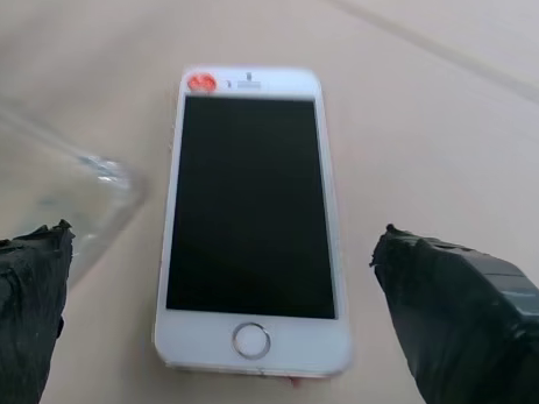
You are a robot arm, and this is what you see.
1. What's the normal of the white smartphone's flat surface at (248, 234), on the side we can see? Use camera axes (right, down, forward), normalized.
[0.16, -0.52, -0.84]
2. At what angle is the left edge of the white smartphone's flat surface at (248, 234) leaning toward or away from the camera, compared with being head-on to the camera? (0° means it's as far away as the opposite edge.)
8° toward
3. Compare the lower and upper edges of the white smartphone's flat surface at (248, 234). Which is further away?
Upper
